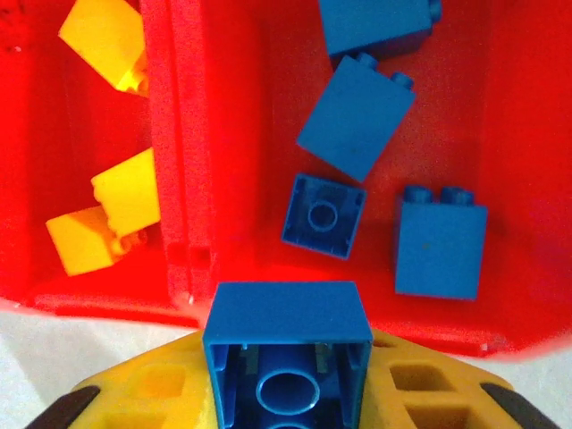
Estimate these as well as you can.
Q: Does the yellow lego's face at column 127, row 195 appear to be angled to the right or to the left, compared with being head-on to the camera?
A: left
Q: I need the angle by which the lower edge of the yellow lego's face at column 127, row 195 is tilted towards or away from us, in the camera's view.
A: away by 12°
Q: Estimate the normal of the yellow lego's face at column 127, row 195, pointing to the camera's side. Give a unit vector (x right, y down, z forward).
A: x=-0.22, y=0.21, z=-0.95
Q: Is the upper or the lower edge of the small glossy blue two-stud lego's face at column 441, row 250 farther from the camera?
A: lower
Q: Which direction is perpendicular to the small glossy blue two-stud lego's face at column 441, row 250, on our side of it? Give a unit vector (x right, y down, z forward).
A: x=-0.23, y=0.17, z=-0.96
